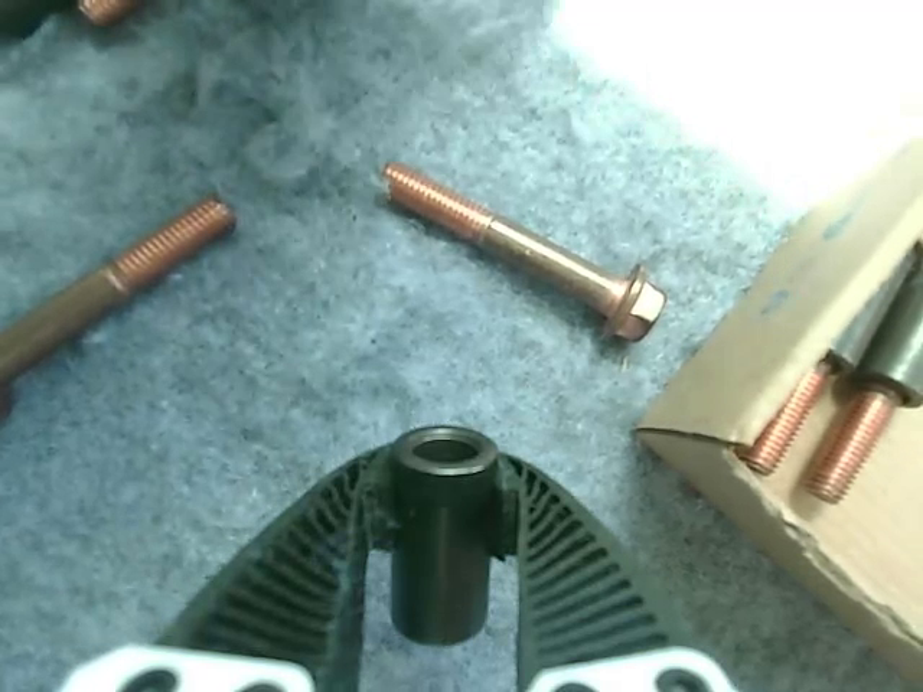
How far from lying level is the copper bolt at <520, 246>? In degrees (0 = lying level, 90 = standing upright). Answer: 5°
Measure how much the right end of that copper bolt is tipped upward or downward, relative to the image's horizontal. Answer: 28° downward
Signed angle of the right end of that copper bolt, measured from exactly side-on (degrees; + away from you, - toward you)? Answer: -3
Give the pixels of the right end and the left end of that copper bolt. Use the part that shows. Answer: <656, 319> and <382, 173>
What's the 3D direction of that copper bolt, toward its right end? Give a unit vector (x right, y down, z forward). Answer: x=0.88, y=0.48, z=-0.06
